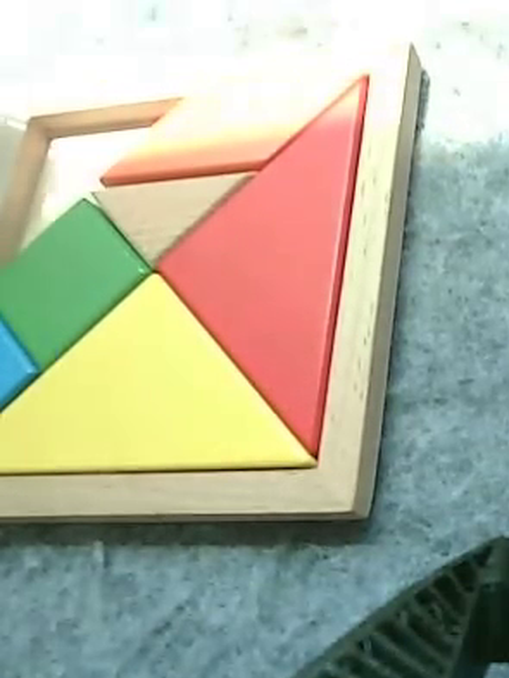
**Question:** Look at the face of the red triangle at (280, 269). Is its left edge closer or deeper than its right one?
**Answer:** deeper

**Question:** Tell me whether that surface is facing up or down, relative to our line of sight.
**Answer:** up

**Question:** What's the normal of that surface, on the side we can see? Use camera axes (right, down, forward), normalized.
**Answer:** (-0.53, -0.38, -0.76)

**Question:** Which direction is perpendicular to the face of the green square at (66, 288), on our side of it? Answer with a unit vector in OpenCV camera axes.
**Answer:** (-0.53, -0.38, -0.76)

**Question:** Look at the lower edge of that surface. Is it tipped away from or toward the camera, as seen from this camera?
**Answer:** toward

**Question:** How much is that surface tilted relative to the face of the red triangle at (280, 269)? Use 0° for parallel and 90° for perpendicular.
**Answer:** 0 degrees

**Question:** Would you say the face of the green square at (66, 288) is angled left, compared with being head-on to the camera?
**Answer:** yes

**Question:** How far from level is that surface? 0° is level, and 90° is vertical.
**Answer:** 0 degrees

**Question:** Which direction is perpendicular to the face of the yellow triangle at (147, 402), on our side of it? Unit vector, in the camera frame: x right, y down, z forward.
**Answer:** (-0.53, -0.37, -0.76)

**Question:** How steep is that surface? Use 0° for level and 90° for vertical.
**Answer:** 1 degree

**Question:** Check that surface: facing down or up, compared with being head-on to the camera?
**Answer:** up

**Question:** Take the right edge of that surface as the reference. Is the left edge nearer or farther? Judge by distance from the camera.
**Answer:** farther

